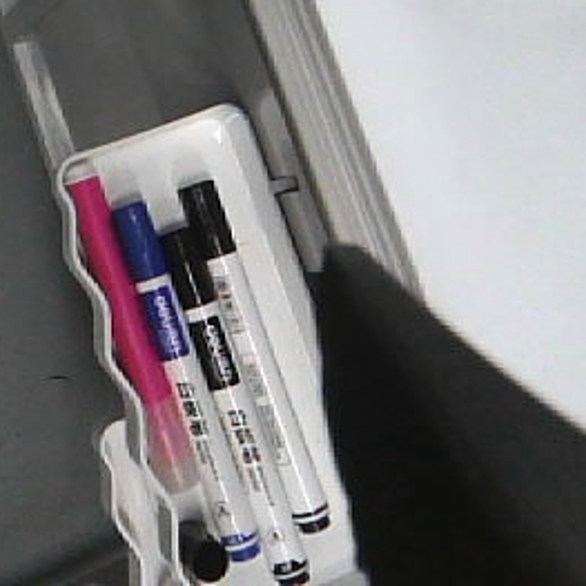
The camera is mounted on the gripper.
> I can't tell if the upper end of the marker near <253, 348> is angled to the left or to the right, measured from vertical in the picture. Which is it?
to the left
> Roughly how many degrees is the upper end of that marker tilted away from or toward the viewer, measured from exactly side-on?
toward the viewer by 10°
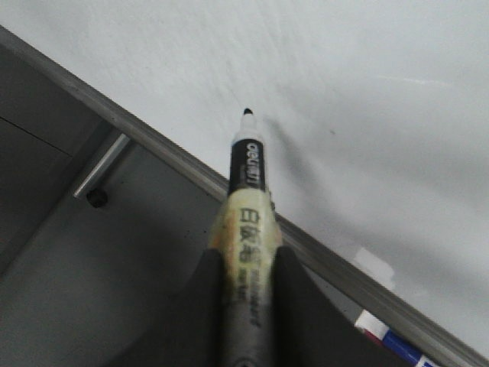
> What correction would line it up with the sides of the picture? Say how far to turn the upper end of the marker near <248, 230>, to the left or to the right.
0°
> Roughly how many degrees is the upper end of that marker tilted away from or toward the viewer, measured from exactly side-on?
away from the viewer by 45°
